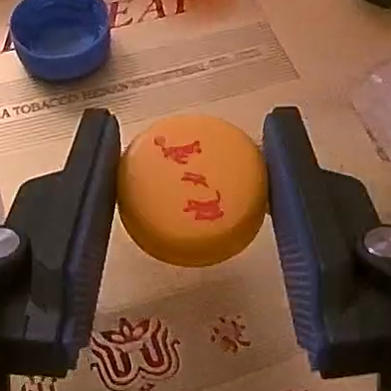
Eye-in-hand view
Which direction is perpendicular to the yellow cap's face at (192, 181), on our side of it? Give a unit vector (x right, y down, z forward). (0.02, -0.37, -0.93)
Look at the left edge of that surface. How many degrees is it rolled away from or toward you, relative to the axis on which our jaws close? 0°
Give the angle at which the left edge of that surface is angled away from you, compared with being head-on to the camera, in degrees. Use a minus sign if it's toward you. -1
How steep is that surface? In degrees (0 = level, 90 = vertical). 3°
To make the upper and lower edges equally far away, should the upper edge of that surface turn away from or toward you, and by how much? turn it toward me by 23°
